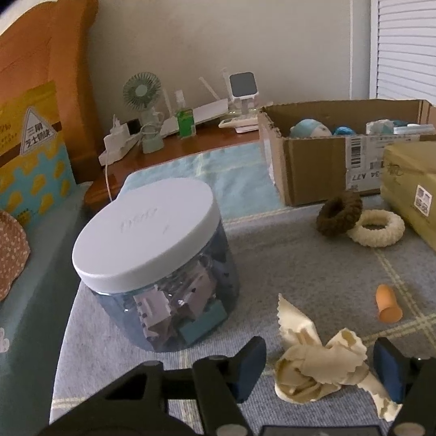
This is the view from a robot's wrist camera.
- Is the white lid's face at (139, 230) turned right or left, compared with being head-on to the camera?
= Left.
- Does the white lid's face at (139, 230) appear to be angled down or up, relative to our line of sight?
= Up.
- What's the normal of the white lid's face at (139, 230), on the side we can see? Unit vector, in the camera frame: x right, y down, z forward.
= x=-0.24, y=-0.82, z=-0.52
